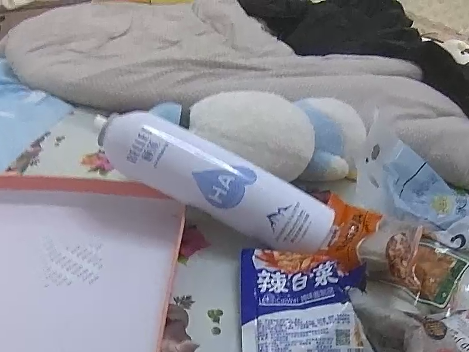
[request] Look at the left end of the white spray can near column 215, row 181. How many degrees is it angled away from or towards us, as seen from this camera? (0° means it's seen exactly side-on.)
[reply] away from us by 4 deg
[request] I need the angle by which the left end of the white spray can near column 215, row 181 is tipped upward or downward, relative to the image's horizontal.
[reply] upward by 26 deg
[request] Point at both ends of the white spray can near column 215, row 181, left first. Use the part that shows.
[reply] column 100, row 128 and column 327, row 241
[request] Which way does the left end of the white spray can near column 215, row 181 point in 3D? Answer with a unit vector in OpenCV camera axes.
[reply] [-0.88, -0.47, 0.03]
